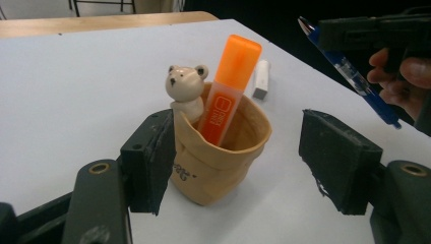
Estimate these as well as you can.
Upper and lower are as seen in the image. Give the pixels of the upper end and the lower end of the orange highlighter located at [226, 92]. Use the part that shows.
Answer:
[246, 39] and [208, 142]
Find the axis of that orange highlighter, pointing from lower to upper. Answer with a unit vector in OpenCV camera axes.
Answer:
x=0.30, y=-0.79, z=-0.54
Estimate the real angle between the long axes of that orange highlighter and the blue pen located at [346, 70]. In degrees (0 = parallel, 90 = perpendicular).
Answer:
68 deg
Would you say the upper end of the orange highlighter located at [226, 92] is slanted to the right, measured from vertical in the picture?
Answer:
yes
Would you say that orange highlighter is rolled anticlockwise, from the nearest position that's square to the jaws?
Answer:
no
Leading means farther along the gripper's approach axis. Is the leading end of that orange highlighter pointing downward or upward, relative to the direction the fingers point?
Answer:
down
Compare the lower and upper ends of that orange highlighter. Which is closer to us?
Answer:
upper
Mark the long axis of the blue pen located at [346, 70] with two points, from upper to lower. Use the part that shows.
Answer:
[297, 19] and [401, 127]
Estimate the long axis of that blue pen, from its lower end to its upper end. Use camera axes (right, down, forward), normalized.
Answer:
x=-0.76, y=-0.62, z=-0.20
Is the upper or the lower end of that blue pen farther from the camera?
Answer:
lower
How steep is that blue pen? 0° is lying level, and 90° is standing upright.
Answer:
23 deg
